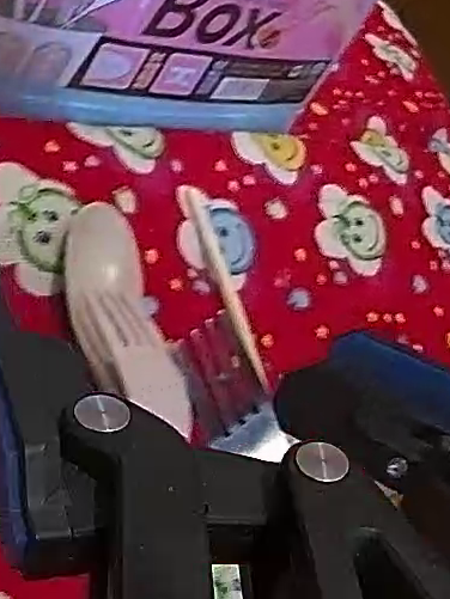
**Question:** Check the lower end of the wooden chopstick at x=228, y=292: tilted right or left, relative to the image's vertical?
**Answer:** right

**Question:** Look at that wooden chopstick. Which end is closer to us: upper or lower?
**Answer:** lower

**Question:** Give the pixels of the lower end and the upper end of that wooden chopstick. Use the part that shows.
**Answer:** x=267, y=399 and x=185, y=186

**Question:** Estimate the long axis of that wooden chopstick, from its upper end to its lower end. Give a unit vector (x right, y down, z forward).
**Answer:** x=0.35, y=0.85, z=-0.40

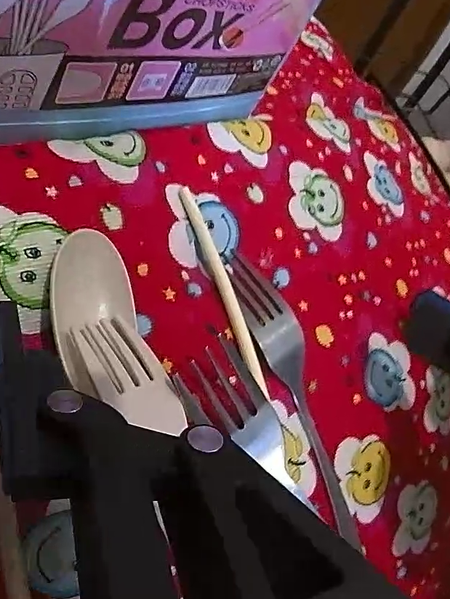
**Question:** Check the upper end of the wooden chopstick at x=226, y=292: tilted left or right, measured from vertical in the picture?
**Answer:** left

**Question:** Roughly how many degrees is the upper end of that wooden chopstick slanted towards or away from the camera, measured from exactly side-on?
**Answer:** 10 degrees away

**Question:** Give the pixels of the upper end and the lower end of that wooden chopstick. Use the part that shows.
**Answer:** x=180, y=186 and x=264, y=401

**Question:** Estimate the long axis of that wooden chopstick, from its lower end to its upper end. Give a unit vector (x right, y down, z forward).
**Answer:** x=-0.39, y=-0.91, z=0.16

